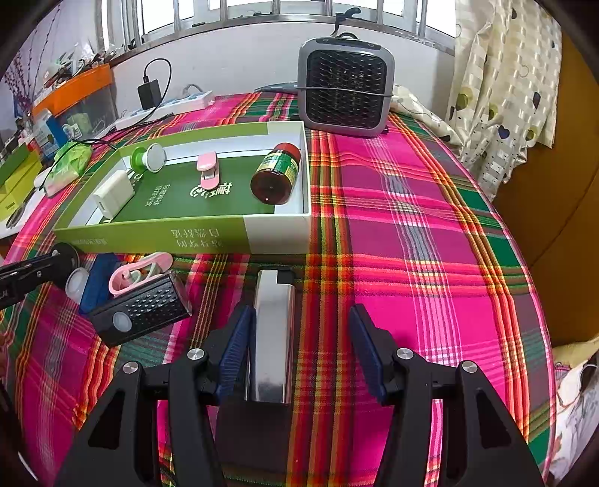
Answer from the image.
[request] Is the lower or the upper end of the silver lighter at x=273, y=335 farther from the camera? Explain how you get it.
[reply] Ends: upper x=277, y=266; lower x=272, y=403
Axis, lower to upper (right, down, forward): x=0.00, y=-0.81, z=0.58
Result: upper
